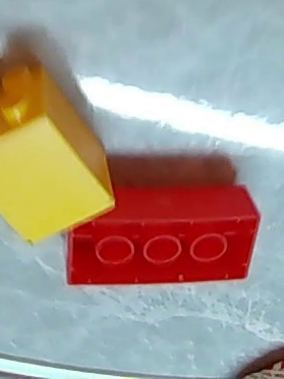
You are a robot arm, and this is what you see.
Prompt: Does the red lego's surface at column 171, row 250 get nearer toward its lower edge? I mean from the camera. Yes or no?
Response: No.

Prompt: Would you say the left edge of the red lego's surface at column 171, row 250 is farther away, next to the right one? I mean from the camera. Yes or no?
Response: No.

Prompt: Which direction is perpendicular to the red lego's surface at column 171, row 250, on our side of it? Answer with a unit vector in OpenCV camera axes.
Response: (0.15, 0.61, -0.78)

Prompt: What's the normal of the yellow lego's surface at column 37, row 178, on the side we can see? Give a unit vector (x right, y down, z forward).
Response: (0.08, 0.61, -0.78)

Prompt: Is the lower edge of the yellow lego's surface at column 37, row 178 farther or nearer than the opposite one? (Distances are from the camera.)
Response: Farther.

